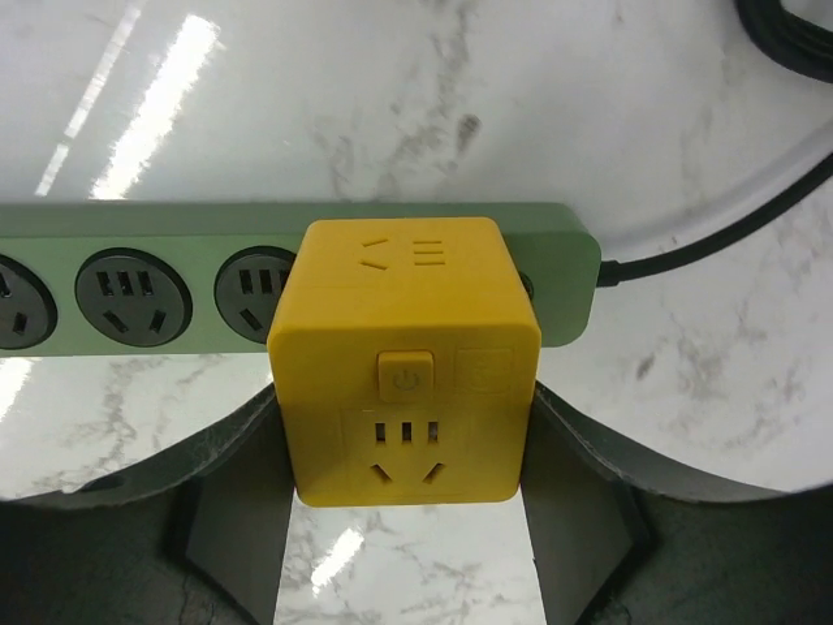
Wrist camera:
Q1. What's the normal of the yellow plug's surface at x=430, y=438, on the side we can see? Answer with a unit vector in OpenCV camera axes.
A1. [0.04, 0.46, -0.89]

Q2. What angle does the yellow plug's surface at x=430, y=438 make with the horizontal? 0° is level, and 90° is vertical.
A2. 6°.

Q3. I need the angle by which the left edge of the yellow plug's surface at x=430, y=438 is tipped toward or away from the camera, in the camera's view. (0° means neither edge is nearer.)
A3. Toward by 5°.

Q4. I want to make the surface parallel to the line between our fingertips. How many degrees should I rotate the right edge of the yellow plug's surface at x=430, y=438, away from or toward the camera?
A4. Turn it toward the camera by 2°.

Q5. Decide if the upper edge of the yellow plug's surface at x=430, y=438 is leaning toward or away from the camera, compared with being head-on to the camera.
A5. Toward.

